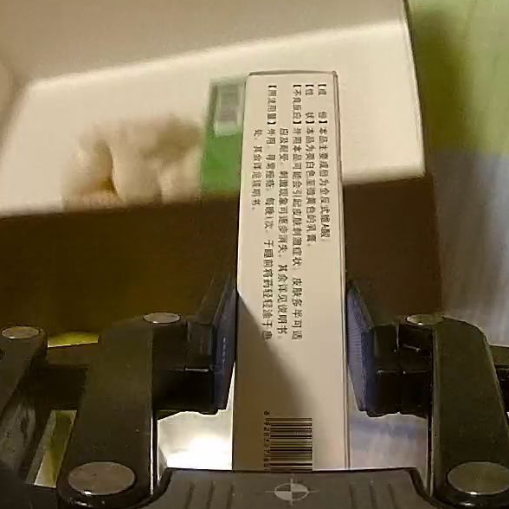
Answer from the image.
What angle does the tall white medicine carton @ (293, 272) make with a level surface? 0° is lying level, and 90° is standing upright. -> 10°
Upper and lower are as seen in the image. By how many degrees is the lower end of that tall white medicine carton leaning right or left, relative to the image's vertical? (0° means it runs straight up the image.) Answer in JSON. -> {"direction": "none", "degrees": 0}
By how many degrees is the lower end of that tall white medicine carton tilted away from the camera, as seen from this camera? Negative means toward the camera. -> -23
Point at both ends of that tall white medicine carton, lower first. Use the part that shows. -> (292, 472) and (295, 71)
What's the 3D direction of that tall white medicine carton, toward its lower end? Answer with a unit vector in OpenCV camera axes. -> [-0.03, 0.93, -0.38]
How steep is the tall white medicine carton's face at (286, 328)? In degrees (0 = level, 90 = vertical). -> 14°
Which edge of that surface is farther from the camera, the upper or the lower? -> upper
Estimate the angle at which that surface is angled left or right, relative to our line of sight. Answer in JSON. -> {"direction": "left", "degrees": 4}
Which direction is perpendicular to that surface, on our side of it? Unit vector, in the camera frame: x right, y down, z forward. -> [-0.12, -0.37, -0.92]
